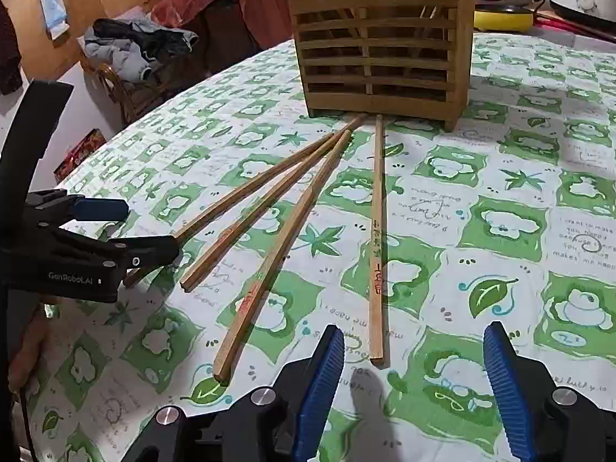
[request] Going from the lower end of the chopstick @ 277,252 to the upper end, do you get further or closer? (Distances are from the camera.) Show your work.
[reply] Ends: upper 353,129; lower 215,380
Axis, lower to upper (right, down, forward): [0.37, -0.69, 0.62]
Result: further
